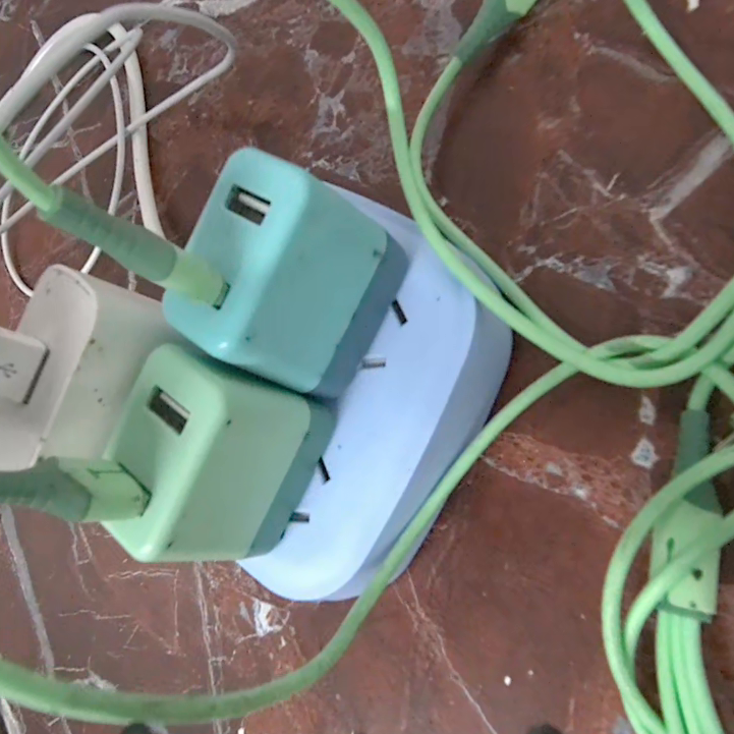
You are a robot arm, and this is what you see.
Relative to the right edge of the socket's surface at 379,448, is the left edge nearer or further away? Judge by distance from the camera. Further away
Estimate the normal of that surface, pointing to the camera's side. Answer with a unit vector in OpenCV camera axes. (-0.30, -0.07, -0.95)
